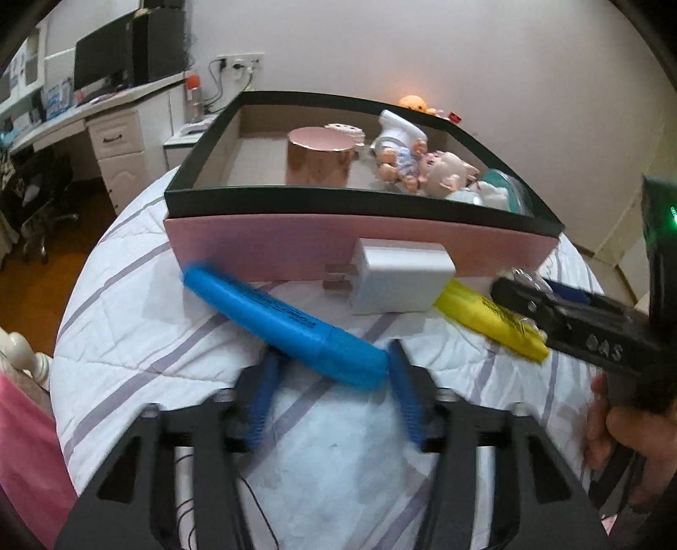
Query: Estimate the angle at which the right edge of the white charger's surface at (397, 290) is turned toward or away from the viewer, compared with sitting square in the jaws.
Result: 8 degrees away from the viewer
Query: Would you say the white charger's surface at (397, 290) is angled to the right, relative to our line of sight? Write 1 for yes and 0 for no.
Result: 1
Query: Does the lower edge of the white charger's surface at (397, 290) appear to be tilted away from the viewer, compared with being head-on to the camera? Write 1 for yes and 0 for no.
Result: 1
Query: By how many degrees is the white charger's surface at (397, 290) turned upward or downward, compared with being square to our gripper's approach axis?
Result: 31 degrees downward
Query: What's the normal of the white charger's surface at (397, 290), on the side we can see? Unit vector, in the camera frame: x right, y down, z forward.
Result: [0.15, 0.71, -0.68]
